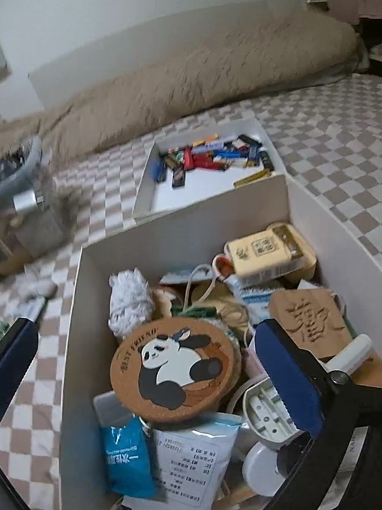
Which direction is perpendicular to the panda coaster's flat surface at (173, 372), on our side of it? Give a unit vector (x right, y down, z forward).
x=-0.23, y=-0.81, z=-0.54

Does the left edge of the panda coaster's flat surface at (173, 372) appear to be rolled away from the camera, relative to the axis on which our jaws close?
yep

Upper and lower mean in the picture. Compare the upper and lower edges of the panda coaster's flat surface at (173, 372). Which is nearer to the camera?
the lower edge

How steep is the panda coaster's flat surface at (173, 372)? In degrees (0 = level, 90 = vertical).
13 deg

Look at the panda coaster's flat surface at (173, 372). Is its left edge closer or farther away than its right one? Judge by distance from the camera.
farther away

